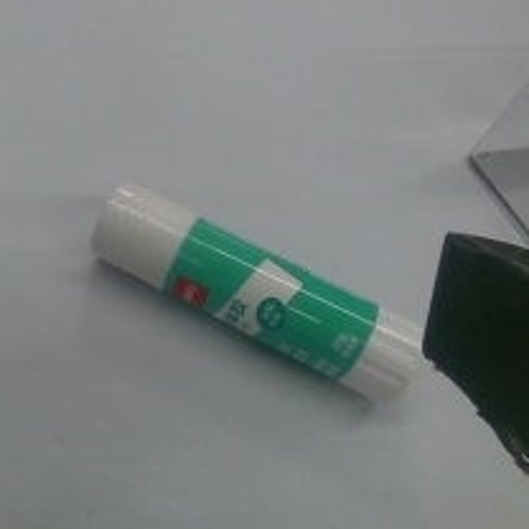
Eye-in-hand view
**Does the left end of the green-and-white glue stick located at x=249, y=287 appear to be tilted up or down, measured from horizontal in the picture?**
up

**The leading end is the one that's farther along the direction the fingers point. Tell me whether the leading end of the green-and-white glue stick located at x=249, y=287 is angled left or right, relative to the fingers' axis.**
left

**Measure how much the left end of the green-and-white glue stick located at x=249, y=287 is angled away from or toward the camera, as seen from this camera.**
1 degree toward the camera

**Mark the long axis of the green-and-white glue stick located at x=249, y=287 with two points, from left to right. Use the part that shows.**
x=103, y=210 and x=416, y=375

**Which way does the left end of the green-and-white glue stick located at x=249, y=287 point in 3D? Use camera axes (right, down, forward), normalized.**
[-0.88, -0.47, -0.02]

